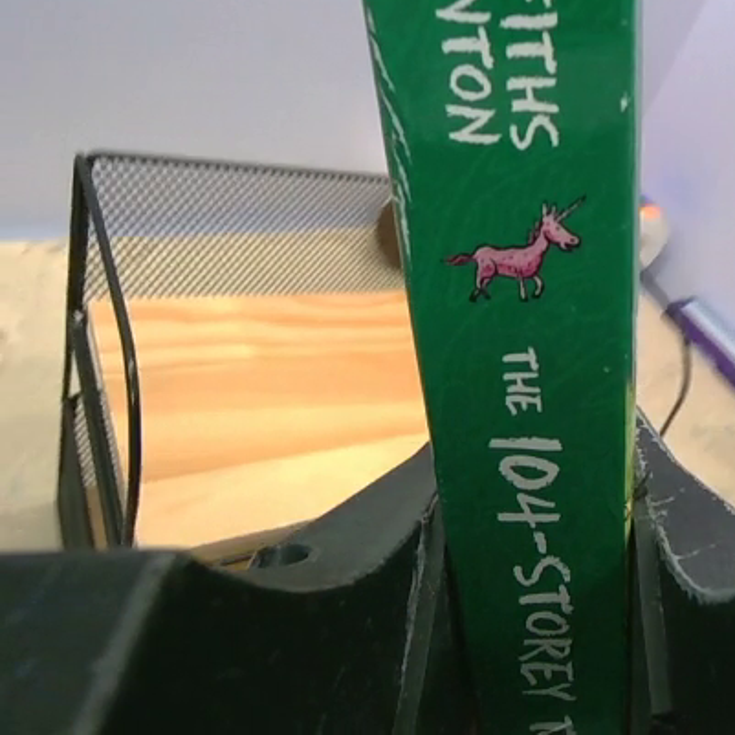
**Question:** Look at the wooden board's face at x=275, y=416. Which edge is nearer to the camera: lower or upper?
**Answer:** lower

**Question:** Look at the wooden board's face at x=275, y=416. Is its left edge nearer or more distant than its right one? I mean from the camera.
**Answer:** nearer

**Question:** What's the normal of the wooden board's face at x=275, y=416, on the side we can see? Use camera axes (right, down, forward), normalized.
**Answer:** (0.24, -0.69, -0.68)

